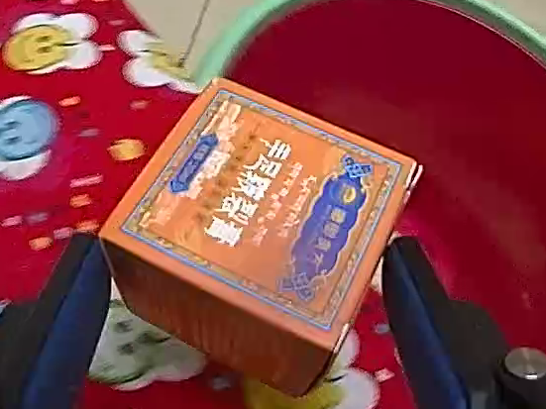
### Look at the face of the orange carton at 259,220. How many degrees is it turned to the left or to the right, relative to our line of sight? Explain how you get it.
Normal (right, down, forward): x=0.09, y=-0.45, z=-0.89
Result: 4 degrees to the right

